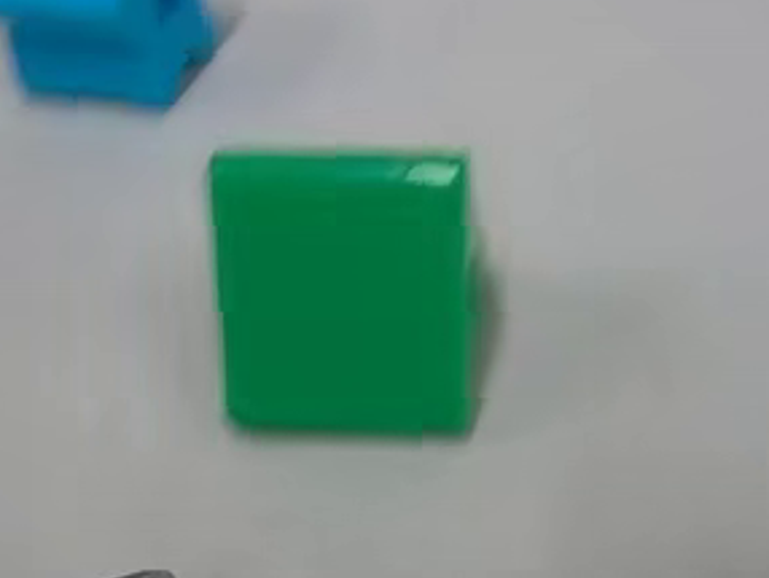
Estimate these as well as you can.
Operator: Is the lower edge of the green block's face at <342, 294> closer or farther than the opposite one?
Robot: farther
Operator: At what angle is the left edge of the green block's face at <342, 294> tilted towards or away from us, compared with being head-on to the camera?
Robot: away by 7°
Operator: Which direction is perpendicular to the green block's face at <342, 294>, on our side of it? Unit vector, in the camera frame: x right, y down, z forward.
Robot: (-0.09, 0.29, -0.95)
